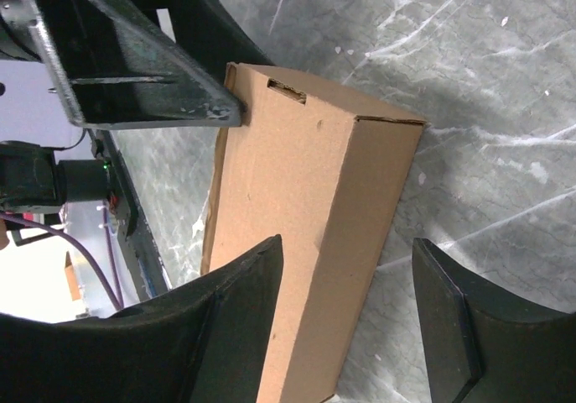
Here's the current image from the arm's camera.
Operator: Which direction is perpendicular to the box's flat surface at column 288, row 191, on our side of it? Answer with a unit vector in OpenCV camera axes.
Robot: x=-0.81, y=0.10, z=-0.57
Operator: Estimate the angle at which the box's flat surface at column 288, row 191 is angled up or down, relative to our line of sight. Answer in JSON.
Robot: {"direction": "down", "degrees": 9}
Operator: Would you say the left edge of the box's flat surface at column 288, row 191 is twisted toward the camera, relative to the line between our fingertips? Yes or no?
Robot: No.
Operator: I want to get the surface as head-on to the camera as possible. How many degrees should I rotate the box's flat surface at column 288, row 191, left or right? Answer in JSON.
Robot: {"turn": "right", "degrees": 55}
